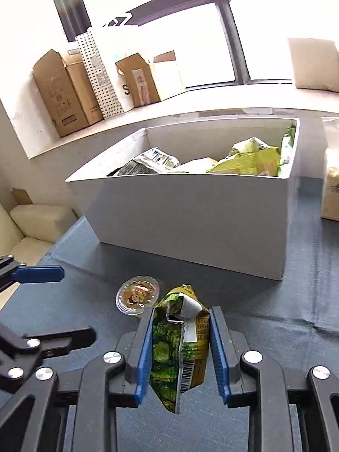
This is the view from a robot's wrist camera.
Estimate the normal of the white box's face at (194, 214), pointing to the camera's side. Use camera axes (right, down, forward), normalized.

x=-0.48, y=0.63, z=-0.61

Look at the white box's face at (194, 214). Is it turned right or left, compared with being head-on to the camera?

Left

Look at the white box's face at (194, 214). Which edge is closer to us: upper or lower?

The upper edge

